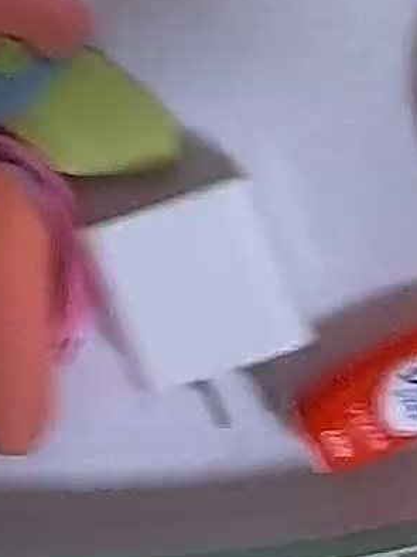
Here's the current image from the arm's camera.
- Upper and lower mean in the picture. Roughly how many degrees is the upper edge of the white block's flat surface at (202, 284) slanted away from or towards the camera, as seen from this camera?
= 4 degrees towards
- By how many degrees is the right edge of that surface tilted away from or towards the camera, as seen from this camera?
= 2 degrees away
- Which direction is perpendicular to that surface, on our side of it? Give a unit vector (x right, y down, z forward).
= [0.04, 0.07, -1.00]
